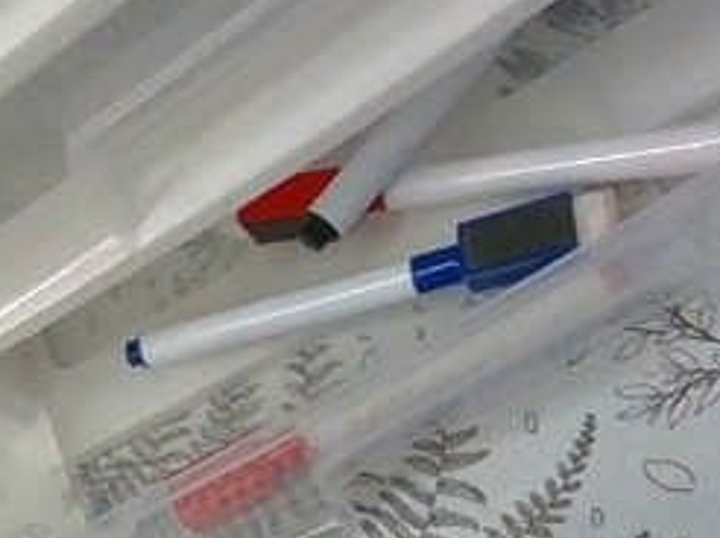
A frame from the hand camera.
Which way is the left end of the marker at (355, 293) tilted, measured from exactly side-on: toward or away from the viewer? Away
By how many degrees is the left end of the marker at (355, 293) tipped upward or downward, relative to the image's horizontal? Down by 17 degrees
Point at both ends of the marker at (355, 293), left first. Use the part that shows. (127, 362) and (618, 215)
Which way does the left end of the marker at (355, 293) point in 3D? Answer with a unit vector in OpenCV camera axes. x=-0.88, y=0.25, z=0.39
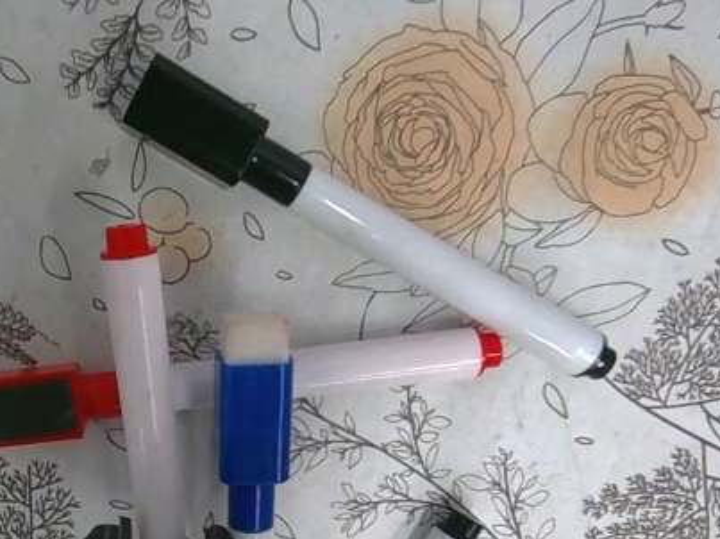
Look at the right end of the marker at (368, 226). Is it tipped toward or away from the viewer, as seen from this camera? Away
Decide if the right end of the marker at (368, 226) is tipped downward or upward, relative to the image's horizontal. Down
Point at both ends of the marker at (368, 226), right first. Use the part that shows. (608, 372) and (136, 87)
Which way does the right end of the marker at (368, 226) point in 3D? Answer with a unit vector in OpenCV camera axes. x=0.82, y=0.50, z=0.29
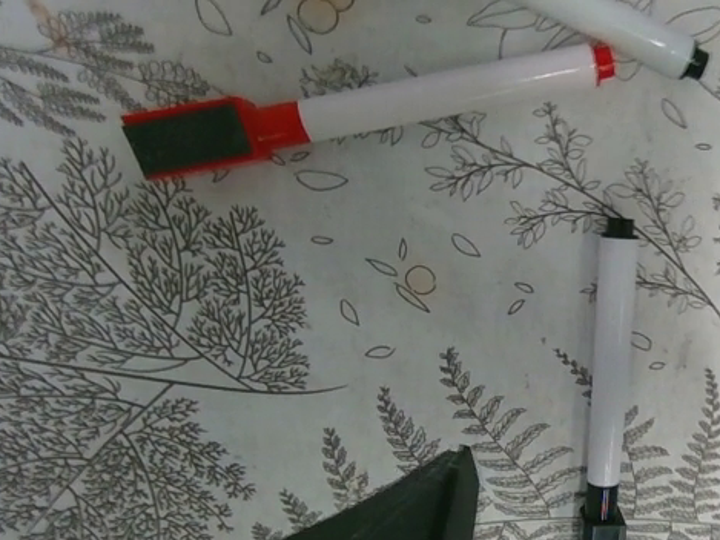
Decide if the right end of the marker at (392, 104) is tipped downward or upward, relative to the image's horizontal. Up
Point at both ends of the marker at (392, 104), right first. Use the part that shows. (613, 62) and (135, 155)
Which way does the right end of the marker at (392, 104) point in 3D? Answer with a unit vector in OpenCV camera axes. x=0.95, y=-0.27, z=-0.14
